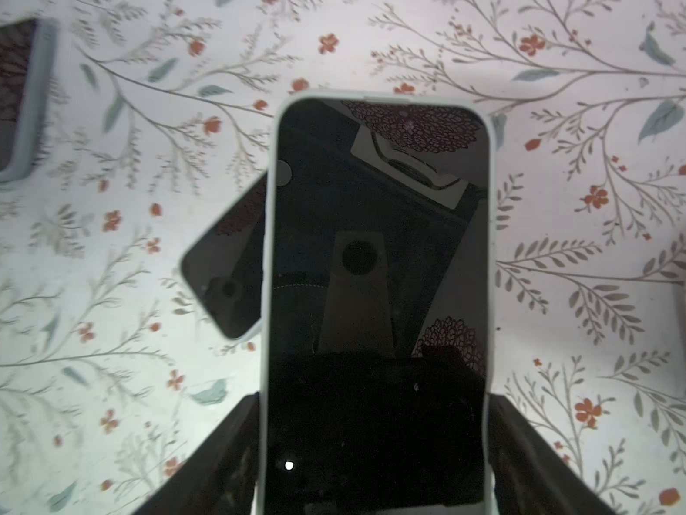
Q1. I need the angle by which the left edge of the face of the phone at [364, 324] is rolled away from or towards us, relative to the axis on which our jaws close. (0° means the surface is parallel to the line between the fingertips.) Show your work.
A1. Normal (right, down, forward): [0.01, -0.08, -1.00]
Line between the fingertips: [0.99, 0.01, -0.11]
Result: 7° towards us

